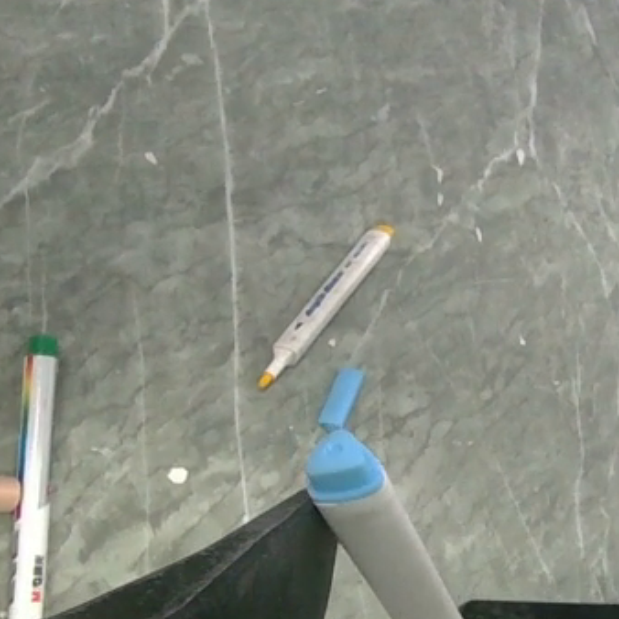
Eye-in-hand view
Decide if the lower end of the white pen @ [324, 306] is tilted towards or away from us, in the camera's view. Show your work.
Ends: lower [258, 387]; upper [389, 226]
Axis, upper to lower (right, down, forward): [-0.54, 0.67, -0.50]
Result: towards us
